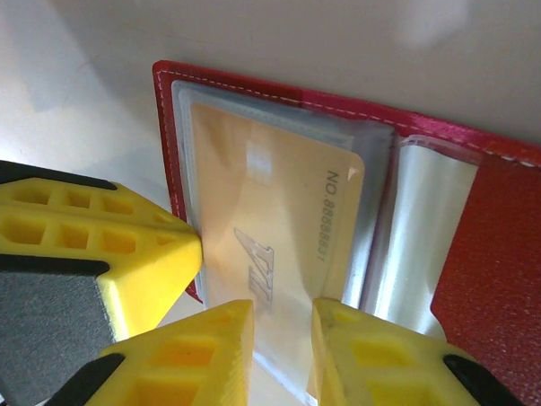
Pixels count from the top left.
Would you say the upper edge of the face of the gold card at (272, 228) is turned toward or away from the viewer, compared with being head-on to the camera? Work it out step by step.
Normal (right, down, forward): x=-0.66, y=0.38, z=-0.65
Result: toward the viewer
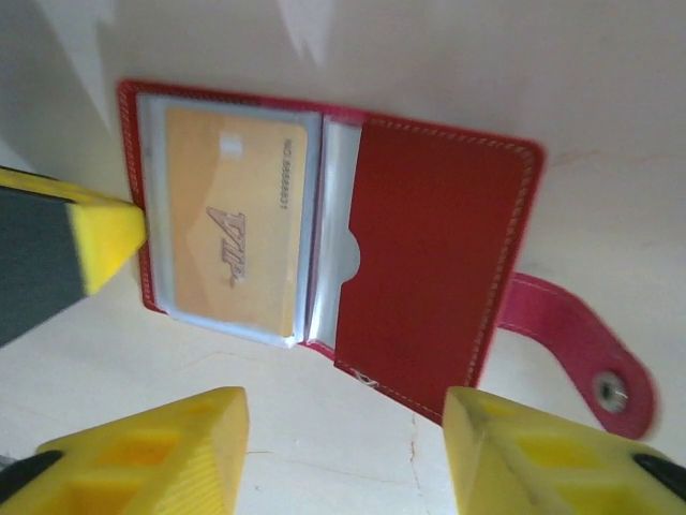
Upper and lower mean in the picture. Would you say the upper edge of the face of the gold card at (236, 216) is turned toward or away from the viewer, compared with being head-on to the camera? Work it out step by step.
Normal (right, down, forward): x=-0.23, y=0.38, z=-0.90
Result: toward the viewer
